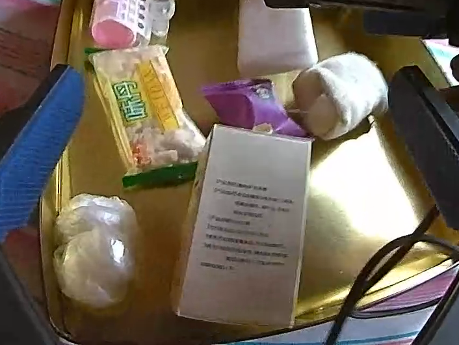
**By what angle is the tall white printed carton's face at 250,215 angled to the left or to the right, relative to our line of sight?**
to the right by 12°

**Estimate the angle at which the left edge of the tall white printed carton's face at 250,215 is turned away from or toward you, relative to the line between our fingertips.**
toward me by 9°

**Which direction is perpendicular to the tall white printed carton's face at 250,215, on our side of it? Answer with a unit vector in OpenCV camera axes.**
(0.16, -0.23, -0.96)

